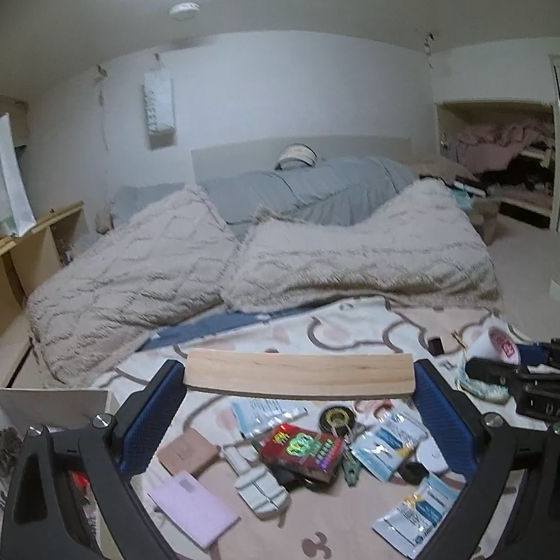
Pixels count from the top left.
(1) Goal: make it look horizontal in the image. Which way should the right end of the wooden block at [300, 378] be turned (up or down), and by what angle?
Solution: Turn it 1° up.
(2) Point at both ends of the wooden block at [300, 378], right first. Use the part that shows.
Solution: [415, 376] and [185, 370]
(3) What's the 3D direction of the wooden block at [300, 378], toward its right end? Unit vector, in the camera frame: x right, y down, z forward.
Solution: [0.99, 0.01, -0.12]
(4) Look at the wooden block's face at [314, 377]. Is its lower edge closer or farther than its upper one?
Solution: Closer.
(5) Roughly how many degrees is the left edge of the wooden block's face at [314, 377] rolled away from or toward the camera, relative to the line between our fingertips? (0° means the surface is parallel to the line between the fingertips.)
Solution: 4° away from the camera.
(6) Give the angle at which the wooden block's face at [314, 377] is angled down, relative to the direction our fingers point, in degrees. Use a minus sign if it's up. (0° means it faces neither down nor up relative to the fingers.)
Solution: -45
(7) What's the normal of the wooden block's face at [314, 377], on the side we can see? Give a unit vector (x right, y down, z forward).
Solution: [-0.10, -0.51, -0.85]
